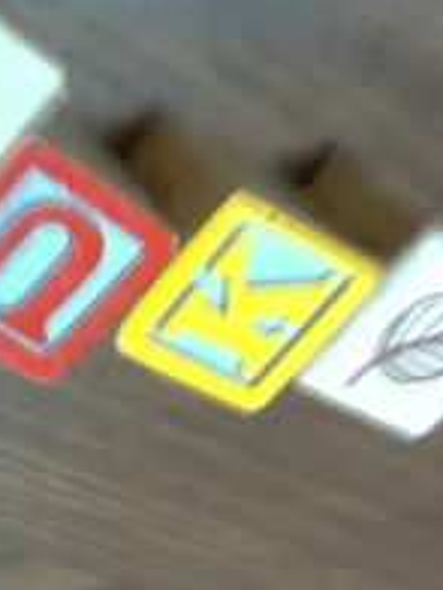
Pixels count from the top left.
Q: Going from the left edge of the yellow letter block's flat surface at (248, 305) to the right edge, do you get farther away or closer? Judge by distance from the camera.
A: Farther away.
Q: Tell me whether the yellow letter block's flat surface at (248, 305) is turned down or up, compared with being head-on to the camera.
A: Down.
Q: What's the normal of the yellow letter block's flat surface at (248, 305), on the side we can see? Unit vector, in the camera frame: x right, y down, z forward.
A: x=0.36, y=0.50, z=-0.79
